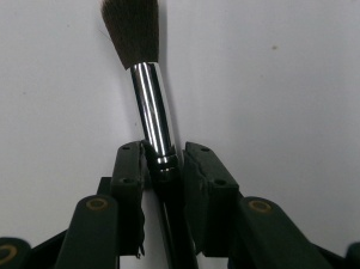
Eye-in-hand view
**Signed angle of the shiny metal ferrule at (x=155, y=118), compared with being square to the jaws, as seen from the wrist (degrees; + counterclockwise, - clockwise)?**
12

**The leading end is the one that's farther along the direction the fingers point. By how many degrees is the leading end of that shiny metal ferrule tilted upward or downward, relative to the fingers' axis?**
Upward by 73°.

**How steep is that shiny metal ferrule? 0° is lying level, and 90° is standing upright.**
2°.

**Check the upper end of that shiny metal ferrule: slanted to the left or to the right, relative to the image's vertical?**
To the left.

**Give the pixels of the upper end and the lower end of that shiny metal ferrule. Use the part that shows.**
(x=143, y=62) and (x=166, y=172)

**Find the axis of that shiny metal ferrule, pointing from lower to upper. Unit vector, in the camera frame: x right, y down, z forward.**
x=-0.20, y=-0.98, z=-0.01

